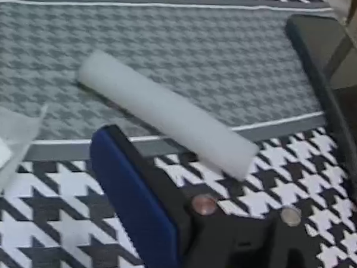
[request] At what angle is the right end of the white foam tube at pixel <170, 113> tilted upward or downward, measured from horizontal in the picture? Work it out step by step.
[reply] Ends: right <252, 165>; left <83, 62>
Result: Downward by 31°.
